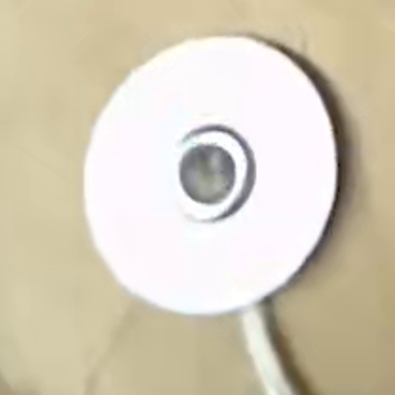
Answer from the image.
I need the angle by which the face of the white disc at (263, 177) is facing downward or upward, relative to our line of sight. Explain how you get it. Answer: Normal (right, down, forward): x=-0.42, y=-0.02, z=-0.91
Result: 2 deg up
